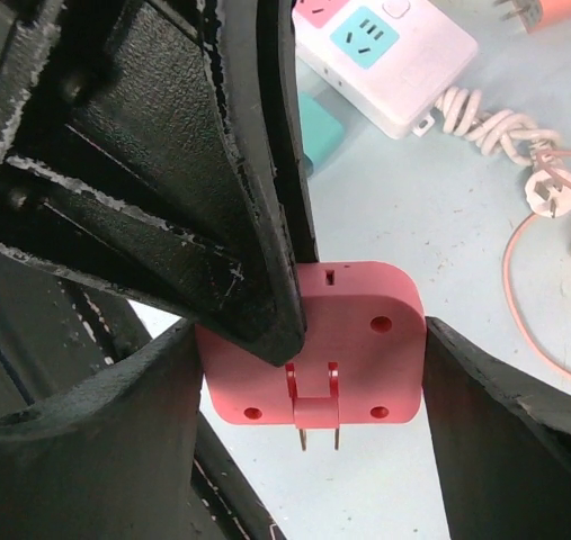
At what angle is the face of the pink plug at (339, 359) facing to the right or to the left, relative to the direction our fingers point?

0 degrees.

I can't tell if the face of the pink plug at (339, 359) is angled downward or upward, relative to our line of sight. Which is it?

Down.

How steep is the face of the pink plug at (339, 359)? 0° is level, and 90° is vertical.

37 degrees.

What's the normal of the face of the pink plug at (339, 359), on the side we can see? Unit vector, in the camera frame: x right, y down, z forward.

x=-0.06, y=0.52, z=-0.85

